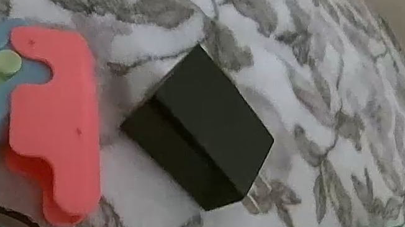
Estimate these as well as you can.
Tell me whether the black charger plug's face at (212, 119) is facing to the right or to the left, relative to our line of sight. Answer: to the right
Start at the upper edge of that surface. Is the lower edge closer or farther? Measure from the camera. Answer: closer
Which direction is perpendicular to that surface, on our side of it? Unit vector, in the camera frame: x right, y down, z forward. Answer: x=0.63, y=-0.36, z=-0.69
